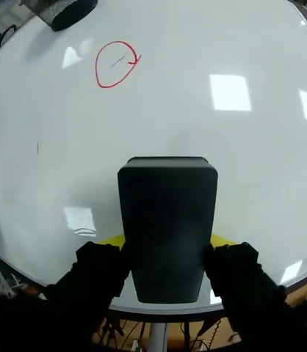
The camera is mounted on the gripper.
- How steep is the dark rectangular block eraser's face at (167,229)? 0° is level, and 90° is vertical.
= 3 degrees.
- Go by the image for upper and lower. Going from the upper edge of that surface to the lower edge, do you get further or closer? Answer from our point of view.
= Further.
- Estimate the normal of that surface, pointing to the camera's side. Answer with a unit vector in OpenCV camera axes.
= (-0.08, 0.19, -0.98)
